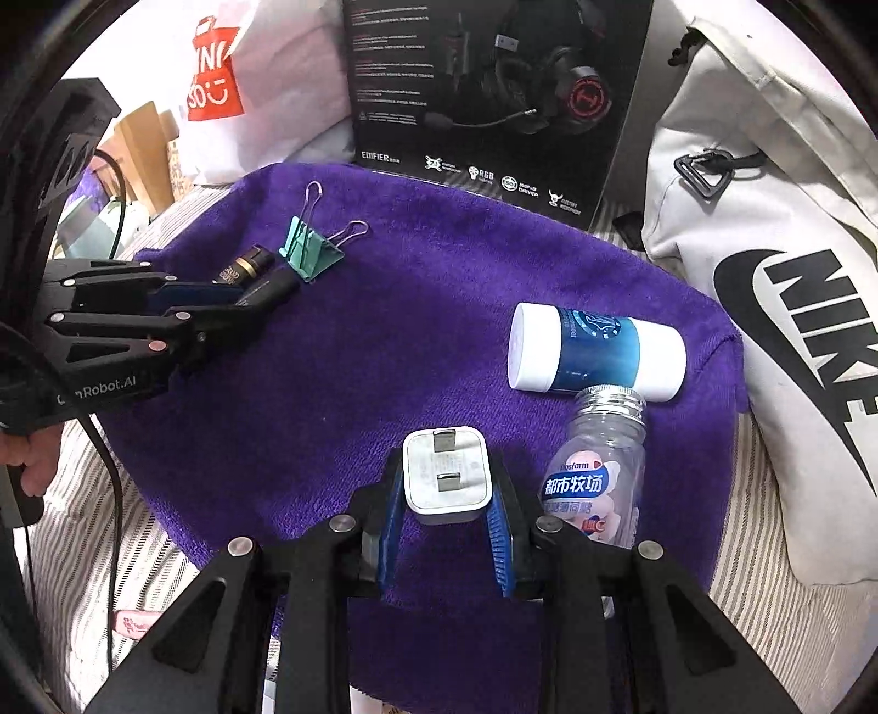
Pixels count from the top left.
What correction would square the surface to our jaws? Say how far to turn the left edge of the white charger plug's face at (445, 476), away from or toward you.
Turn it toward me by 1 deg.
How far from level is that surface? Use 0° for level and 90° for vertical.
4 deg.
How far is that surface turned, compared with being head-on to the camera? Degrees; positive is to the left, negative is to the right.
1
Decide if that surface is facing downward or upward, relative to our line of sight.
Up.
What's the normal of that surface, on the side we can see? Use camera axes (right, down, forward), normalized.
(-0.04, -0.58, -0.81)
